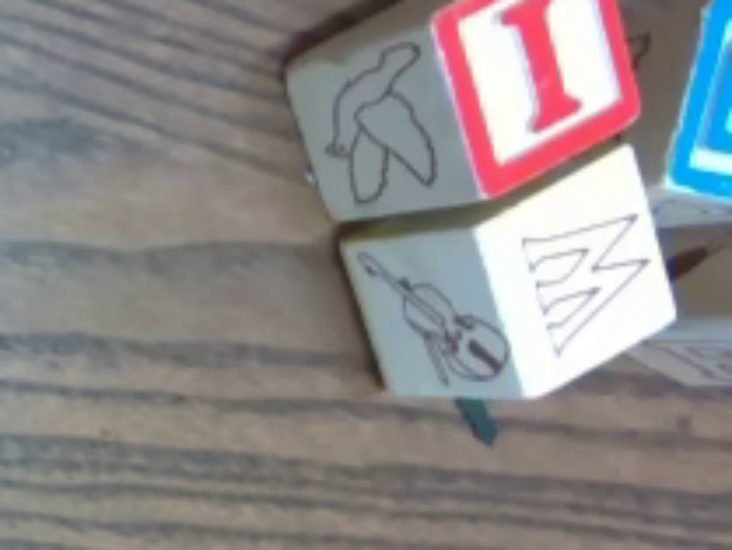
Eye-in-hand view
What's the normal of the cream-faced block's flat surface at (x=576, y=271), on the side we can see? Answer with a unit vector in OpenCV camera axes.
(0.67, 0.00, -0.75)
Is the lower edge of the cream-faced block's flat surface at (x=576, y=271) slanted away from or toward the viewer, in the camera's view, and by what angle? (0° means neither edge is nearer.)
Away from the viewer by 2°
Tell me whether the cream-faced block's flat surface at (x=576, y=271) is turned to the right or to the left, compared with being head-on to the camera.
To the right
